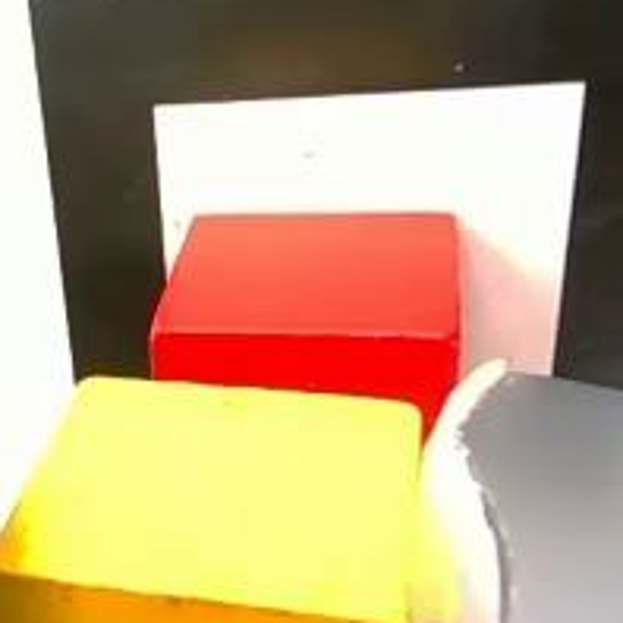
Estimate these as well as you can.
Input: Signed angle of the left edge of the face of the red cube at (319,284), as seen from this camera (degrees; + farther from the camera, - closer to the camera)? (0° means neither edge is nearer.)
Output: 2
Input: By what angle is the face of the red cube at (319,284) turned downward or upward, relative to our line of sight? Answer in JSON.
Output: {"direction": "up", "degrees": 68}
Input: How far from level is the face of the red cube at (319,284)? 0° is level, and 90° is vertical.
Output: 87 degrees
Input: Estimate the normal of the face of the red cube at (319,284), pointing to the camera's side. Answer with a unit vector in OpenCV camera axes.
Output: x=-0.01, y=-0.92, z=-0.40
